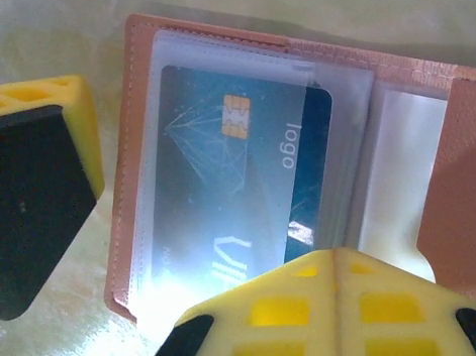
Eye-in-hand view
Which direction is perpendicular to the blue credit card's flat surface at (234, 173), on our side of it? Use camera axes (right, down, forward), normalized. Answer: x=-0.56, y=0.24, z=-0.80
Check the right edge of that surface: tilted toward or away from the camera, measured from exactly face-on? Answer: Toward
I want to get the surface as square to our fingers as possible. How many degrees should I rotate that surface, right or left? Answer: Turn it 22 degrees right
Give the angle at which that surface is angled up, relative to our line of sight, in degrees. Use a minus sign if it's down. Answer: -16
